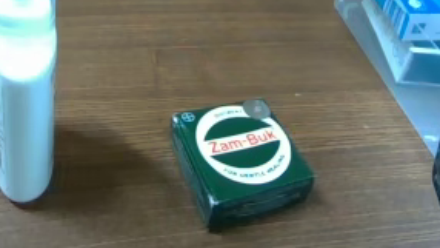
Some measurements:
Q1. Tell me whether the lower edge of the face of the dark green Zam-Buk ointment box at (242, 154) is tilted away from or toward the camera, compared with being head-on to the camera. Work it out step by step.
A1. Normal (right, down, forward): [0.19, -0.62, -0.76]
Result: Toward the camera.

